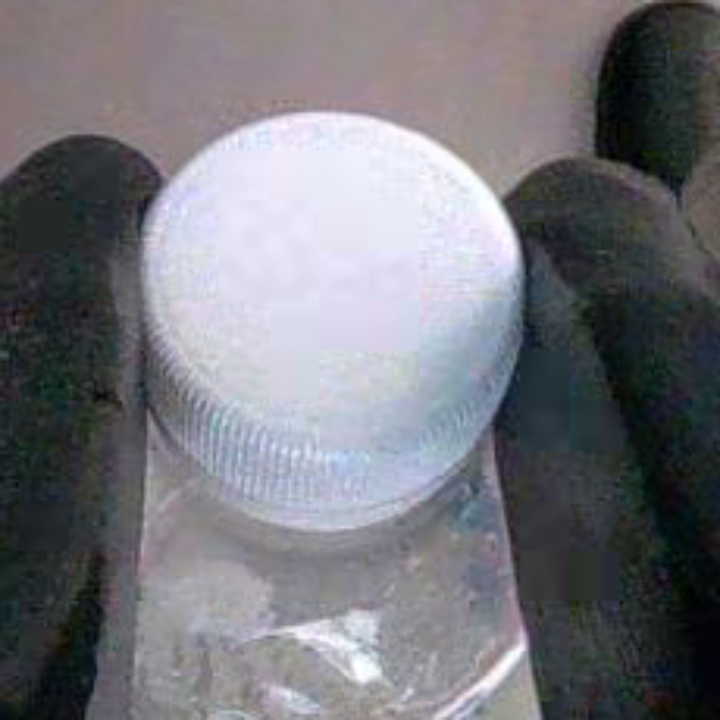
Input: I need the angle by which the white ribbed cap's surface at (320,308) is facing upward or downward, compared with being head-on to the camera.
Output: Up by 24°.
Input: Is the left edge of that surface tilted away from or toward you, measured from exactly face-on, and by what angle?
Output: Toward by 8°.
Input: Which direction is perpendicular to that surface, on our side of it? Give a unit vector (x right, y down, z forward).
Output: [0.15, -0.37, -0.92]
